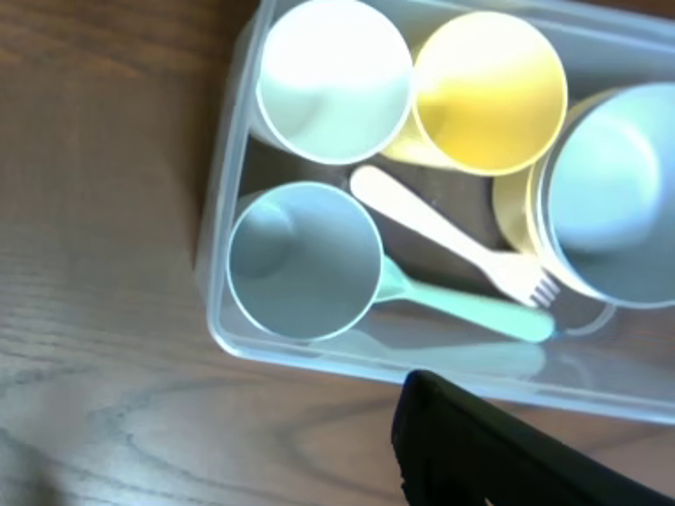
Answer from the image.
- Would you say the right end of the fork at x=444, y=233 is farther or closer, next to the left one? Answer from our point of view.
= Farther.
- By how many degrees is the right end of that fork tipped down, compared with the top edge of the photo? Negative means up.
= 32
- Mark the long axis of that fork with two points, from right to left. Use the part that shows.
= x=553, y=301 and x=352, y=174
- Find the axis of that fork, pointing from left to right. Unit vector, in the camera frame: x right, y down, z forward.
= [0.76, 0.49, 0.42]
